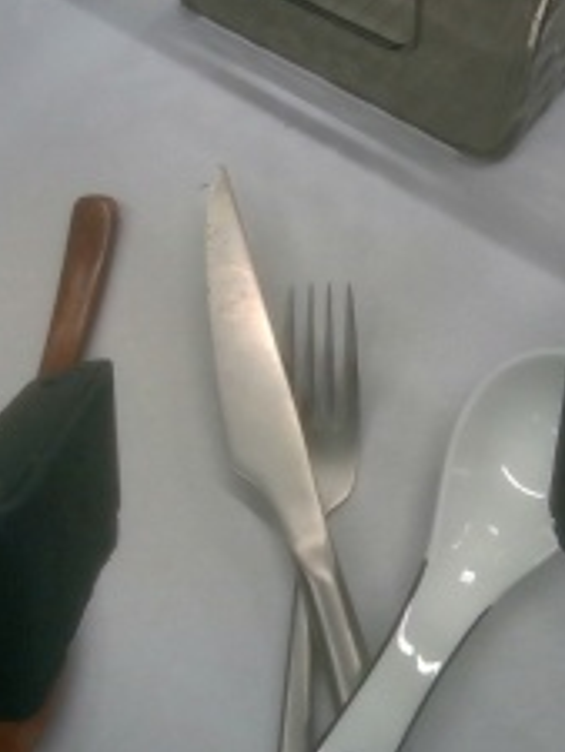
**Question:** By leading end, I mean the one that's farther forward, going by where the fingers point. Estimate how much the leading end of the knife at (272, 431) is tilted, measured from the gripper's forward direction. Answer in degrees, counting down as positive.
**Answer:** -49

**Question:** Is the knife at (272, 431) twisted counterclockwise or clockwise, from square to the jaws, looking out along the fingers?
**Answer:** counterclockwise

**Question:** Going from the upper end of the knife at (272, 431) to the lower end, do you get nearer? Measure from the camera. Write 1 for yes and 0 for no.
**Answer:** 1

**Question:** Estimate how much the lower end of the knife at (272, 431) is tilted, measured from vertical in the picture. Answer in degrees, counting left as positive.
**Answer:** -17

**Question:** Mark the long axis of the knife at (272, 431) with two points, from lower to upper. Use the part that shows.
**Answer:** (353, 700) and (197, 179)

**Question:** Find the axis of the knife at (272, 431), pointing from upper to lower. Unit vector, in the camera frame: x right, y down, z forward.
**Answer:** [0.28, 0.90, -0.34]

